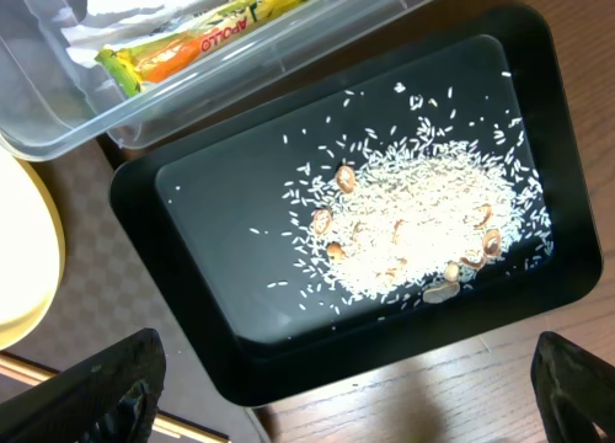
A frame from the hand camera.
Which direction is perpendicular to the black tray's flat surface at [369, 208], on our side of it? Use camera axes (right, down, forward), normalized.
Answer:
[-0.10, 0.28, -0.95]
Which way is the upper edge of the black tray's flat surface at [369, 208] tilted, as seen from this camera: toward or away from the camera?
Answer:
toward
